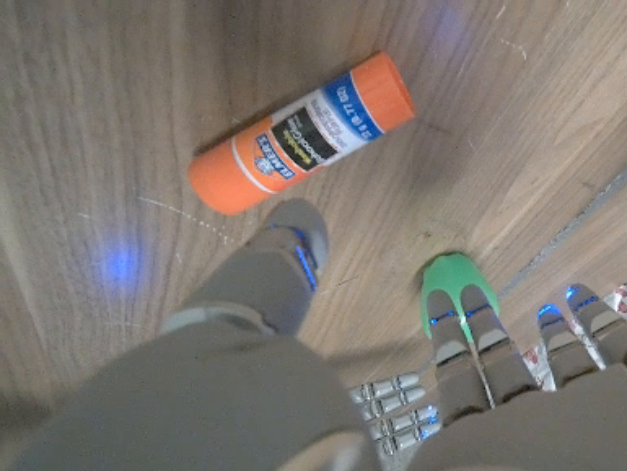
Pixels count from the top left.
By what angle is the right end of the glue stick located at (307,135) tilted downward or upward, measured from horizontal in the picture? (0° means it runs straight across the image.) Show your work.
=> Ends: right (401,80); left (201,197)
Result: 30 degrees upward.
